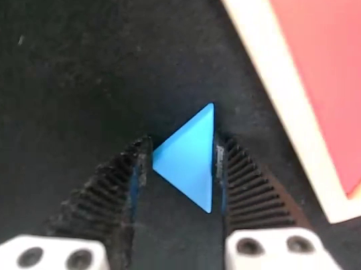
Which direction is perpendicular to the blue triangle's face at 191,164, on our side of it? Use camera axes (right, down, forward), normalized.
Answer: (-0.08, 0.46, -0.89)
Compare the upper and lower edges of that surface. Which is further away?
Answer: lower
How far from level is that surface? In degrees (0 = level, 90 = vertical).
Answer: 8 degrees
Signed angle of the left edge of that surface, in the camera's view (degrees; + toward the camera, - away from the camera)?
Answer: -3
